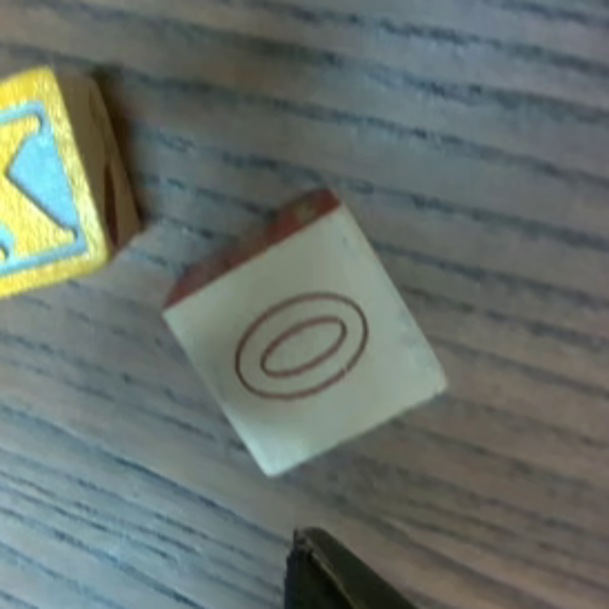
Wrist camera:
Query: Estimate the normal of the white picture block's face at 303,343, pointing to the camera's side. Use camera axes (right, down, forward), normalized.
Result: (0.07, 0.25, -0.97)
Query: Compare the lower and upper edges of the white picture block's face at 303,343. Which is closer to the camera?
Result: Upper
